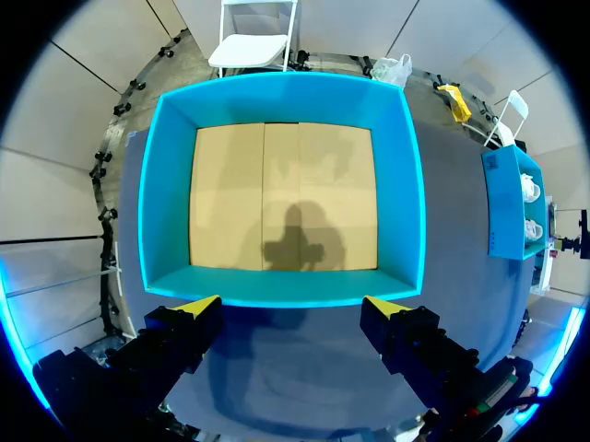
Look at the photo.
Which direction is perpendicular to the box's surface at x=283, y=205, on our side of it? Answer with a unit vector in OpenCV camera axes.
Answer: [0.02, -0.02, -1.00]
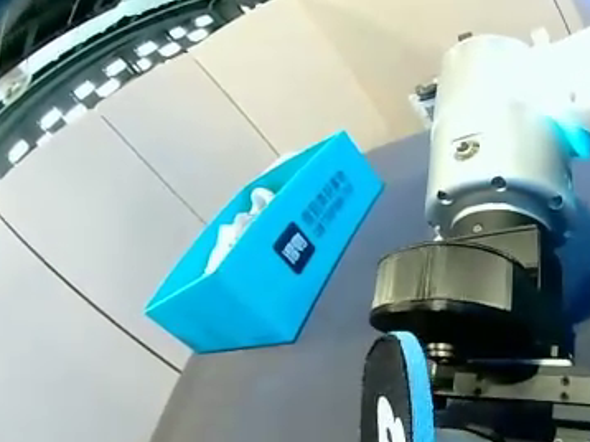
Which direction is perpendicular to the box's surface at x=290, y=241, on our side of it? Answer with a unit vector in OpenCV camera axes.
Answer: [0.65, -0.27, -0.71]
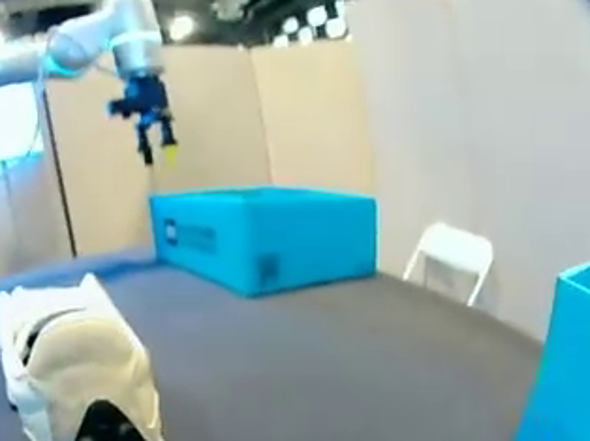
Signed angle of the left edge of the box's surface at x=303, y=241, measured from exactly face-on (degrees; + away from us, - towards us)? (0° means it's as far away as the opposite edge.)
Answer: -42
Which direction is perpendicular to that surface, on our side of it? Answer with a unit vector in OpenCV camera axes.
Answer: [0.64, 0.10, -0.76]
